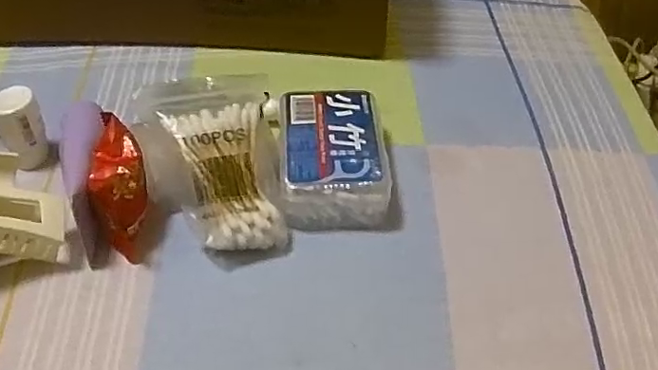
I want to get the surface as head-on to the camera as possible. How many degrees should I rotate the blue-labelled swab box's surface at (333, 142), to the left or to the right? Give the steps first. Normal (right, down, forward): x=0.01, y=-0.70, z=-0.71
Result: turn it 1° left
